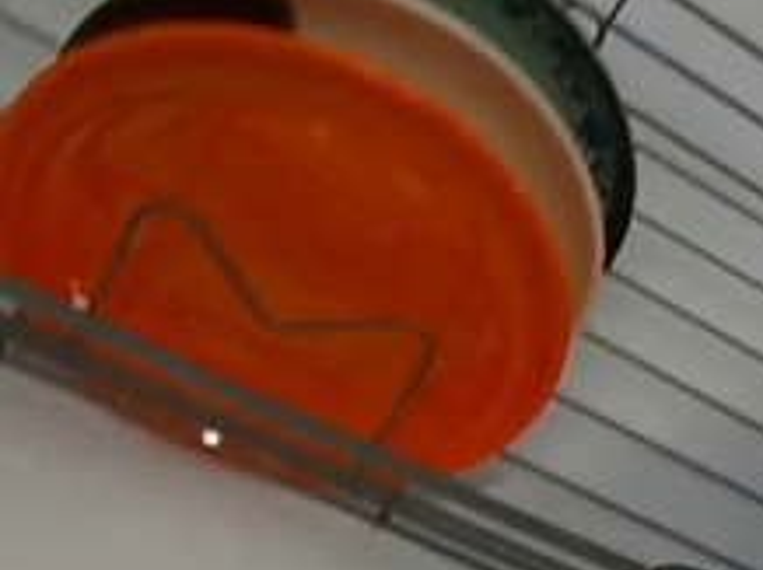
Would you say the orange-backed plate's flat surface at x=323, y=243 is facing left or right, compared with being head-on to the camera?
Left

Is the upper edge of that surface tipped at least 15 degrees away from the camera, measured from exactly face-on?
No

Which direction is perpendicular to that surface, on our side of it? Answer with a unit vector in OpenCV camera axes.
x=-0.26, y=0.51, z=-0.82

